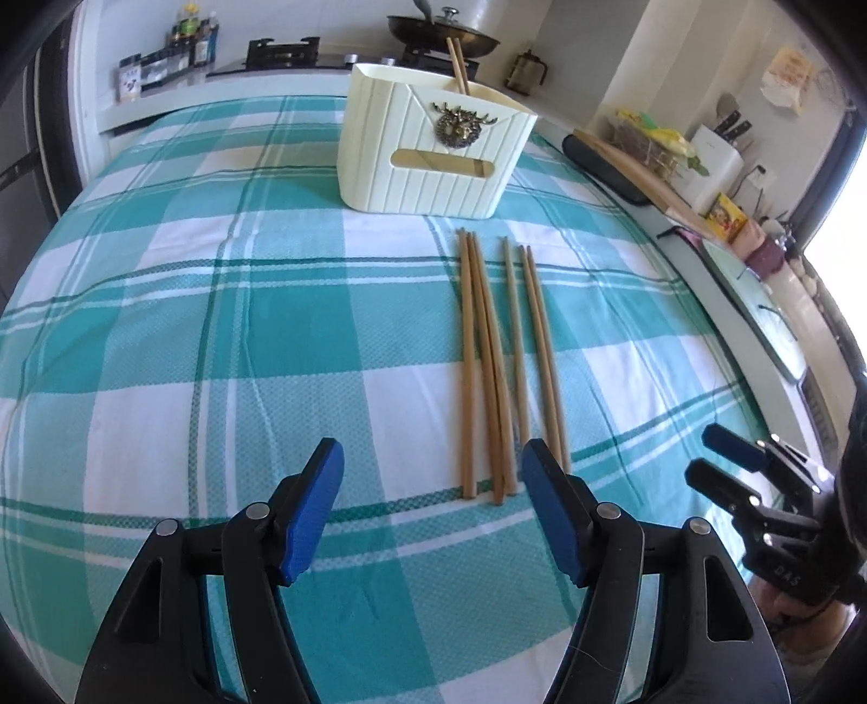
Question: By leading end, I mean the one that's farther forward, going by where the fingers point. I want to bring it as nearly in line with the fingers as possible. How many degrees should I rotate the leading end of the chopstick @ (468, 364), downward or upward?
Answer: Turn it 40° down

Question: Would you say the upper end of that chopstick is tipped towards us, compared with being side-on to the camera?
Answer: No

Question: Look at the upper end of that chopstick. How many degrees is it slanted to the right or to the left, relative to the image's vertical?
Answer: 0°

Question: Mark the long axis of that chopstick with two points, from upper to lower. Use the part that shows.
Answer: (465, 229) and (467, 499)

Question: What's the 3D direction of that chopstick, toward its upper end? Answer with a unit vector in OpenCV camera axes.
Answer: x=0.05, y=-0.81, z=0.58

